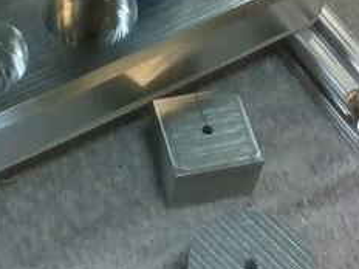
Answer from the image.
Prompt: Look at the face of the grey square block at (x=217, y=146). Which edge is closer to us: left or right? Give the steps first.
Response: Normal (right, down, forward): x=0.10, y=-0.53, z=-0.84
Result: the left edge

